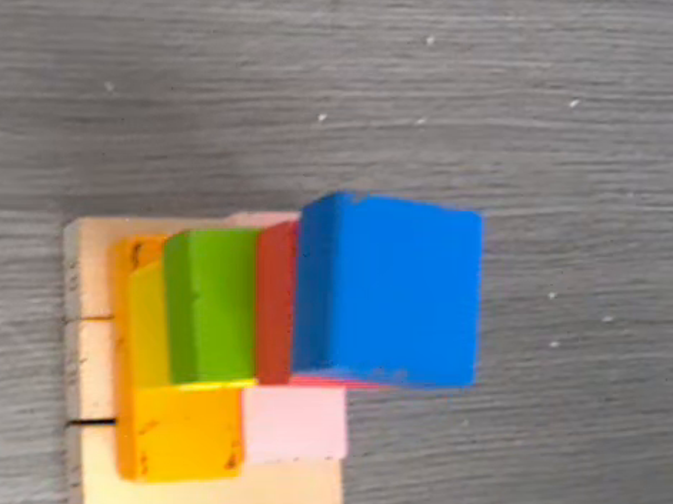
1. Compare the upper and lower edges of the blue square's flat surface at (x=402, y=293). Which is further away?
Upper.
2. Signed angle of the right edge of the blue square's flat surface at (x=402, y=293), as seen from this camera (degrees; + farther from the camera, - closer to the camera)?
36
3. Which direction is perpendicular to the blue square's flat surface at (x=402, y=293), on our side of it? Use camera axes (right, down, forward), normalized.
x=0.53, y=-0.18, z=-0.83
